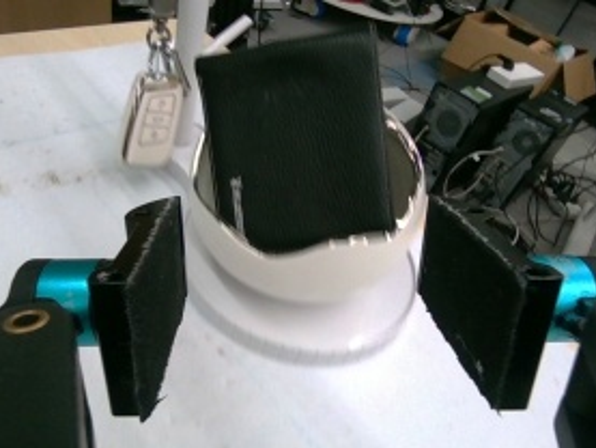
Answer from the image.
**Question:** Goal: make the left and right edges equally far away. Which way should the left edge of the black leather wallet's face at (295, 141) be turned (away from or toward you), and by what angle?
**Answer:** Turn it toward me by 13 degrees.

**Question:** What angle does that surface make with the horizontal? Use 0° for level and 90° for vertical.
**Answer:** 60 degrees.

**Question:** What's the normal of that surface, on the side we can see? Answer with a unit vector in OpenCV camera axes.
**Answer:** [-0.22, 0.09, -0.97]

